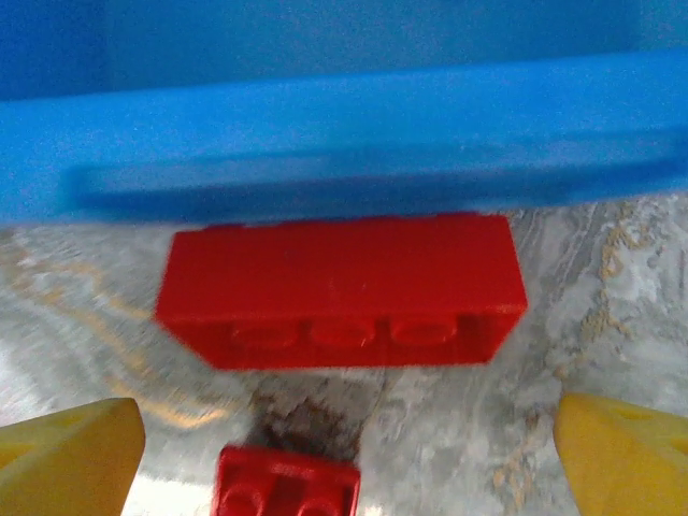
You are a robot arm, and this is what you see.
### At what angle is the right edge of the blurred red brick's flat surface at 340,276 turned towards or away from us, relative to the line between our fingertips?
4 degrees towards

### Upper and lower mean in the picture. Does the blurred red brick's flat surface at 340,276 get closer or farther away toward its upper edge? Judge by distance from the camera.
Farther away

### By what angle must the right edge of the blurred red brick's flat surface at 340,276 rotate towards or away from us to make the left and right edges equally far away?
Turn it 6 degrees away from us

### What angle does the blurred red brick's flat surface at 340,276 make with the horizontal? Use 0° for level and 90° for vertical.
33 degrees

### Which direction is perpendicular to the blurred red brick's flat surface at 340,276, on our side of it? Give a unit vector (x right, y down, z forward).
(-0.09, -0.48, -0.87)

